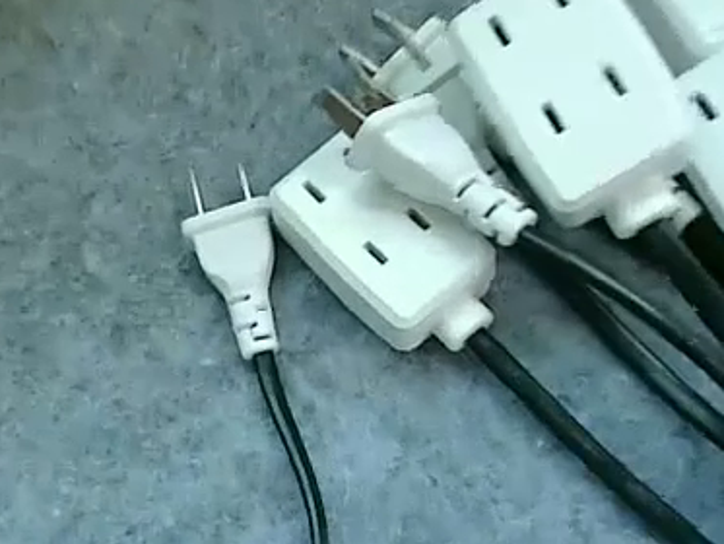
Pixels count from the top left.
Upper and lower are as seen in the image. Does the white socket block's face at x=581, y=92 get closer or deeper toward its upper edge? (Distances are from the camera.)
Deeper.
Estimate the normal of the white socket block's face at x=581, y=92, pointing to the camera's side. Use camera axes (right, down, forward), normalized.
x=-0.01, y=-0.24, z=-0.97
